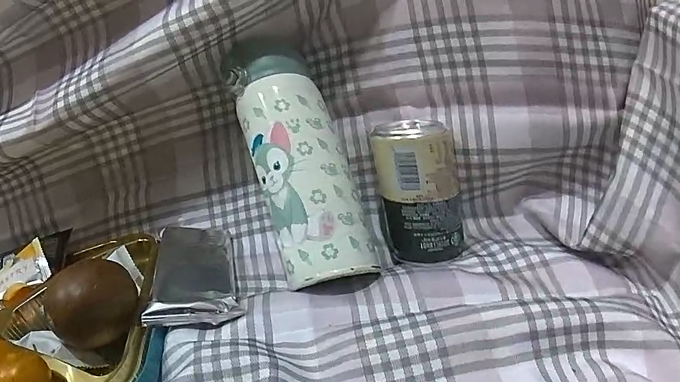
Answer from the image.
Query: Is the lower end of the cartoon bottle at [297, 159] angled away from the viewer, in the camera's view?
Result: No.
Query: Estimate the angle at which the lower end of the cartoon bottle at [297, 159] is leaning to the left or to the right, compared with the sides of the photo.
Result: Right by 19°.
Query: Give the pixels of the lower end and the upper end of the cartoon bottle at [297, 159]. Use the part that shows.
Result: [335, 284] and [250, 40]
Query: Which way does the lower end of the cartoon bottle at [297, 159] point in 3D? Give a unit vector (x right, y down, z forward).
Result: (0.27, 0.92, -0.30)
